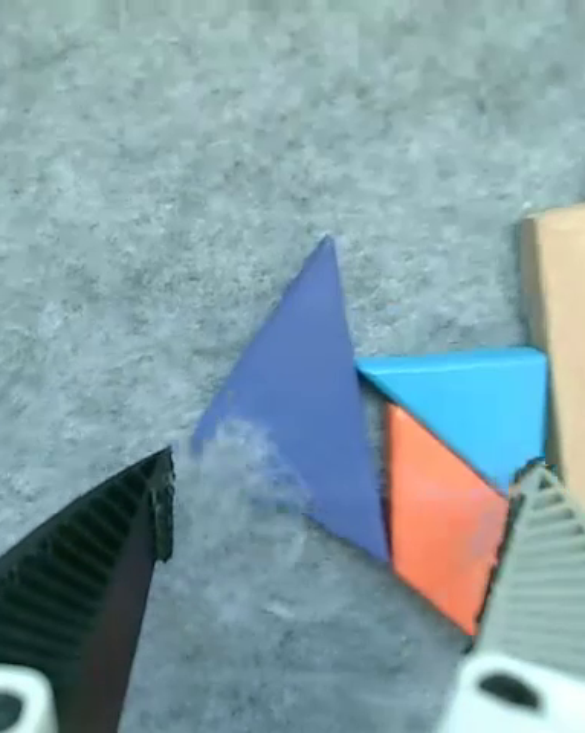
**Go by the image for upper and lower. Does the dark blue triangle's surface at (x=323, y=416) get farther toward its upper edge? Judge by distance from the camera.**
No.

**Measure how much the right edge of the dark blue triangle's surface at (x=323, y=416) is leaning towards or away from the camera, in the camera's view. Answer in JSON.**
{"direction": "none", "degrees": 0}

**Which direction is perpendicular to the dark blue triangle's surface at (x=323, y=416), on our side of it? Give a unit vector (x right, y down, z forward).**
(-0.03, 0.22, -0.97)

